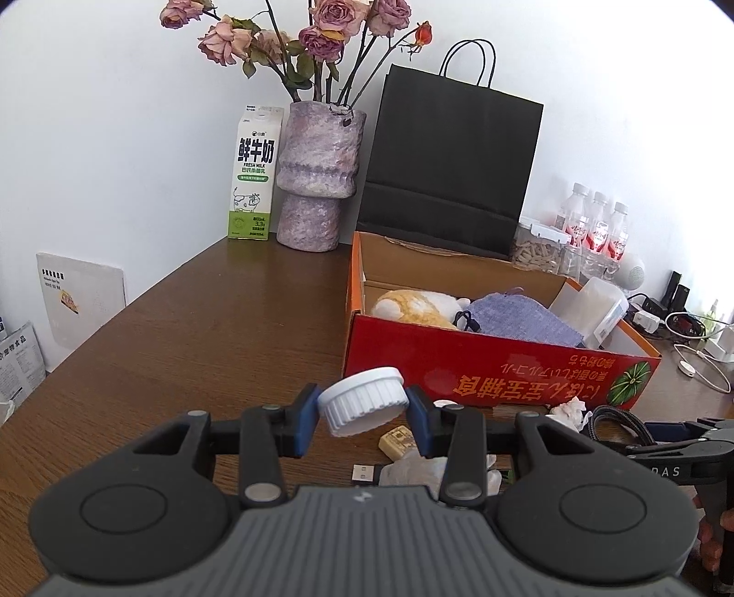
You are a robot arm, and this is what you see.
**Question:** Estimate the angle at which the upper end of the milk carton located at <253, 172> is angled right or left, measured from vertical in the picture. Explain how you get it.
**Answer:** Ends: upper <260, 105>; lower <249, 239>
Result: right by 5 deg

